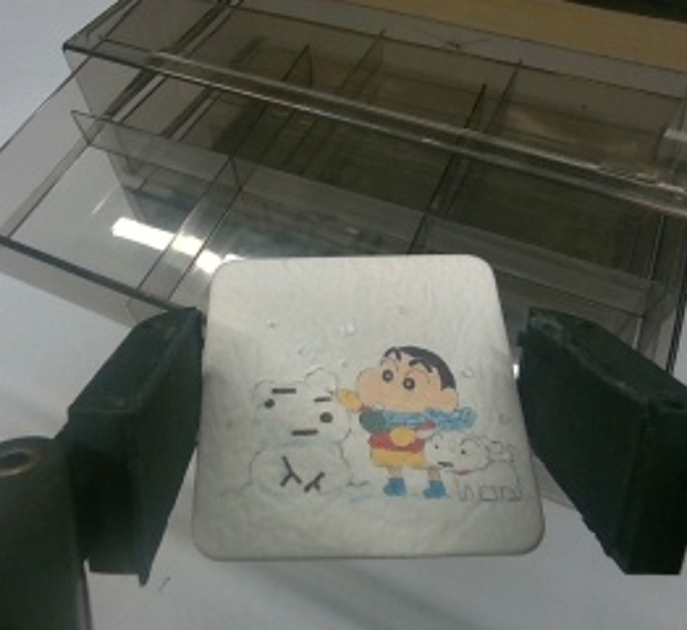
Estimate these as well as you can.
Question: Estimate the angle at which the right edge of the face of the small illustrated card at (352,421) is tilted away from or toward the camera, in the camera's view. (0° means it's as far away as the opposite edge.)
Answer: away from the camera by 3°

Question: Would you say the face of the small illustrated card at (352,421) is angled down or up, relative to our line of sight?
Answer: up

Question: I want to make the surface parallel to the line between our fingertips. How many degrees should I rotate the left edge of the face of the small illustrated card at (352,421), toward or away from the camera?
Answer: turn it toward the camera by 2°

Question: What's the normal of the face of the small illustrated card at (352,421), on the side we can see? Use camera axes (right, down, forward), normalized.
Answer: [0.03, -0.44, -0.90]

